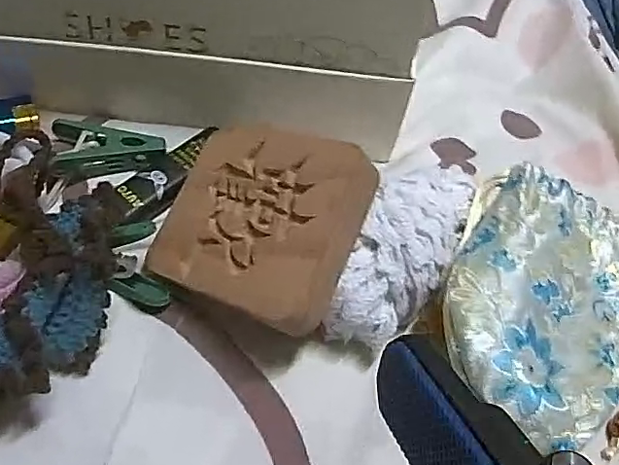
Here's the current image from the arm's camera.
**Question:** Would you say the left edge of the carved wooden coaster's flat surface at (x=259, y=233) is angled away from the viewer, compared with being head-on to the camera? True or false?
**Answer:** true

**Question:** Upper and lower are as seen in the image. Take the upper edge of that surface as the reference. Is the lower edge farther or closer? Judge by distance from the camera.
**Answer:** closer

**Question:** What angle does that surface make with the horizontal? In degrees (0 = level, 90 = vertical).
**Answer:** 37°

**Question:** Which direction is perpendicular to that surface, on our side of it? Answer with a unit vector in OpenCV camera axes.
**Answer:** [-0.44, -0.40, -0.80]

